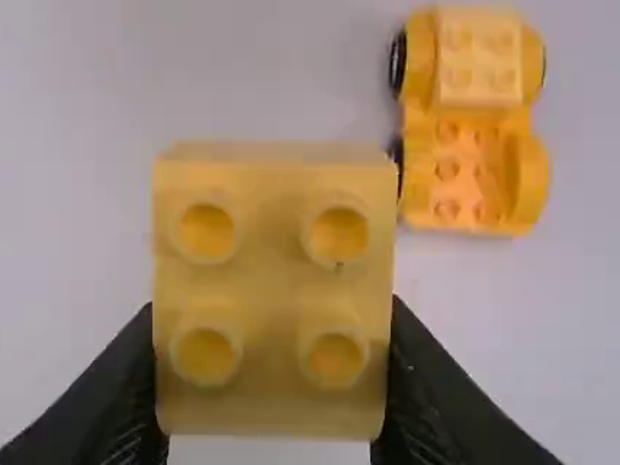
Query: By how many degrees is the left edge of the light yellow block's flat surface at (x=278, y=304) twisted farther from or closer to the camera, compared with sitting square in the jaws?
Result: 4 degrees farther from the camera.
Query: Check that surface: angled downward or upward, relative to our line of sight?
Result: Downward.
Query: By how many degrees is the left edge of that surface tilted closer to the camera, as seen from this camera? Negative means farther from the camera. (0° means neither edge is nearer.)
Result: -3
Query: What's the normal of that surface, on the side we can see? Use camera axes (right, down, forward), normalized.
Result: (0.00, 0.30, -0.96)
